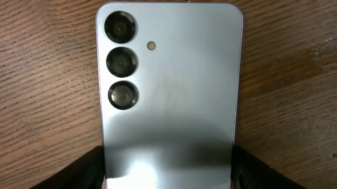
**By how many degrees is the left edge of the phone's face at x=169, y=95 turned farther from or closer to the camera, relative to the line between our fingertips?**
closer by 3 degrees

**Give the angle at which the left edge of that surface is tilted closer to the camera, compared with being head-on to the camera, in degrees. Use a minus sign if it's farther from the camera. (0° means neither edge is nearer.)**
3

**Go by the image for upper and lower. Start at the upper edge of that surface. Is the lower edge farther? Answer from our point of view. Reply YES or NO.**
YES

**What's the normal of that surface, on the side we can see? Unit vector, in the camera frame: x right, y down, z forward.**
(0.05, 0.13, -0.99)

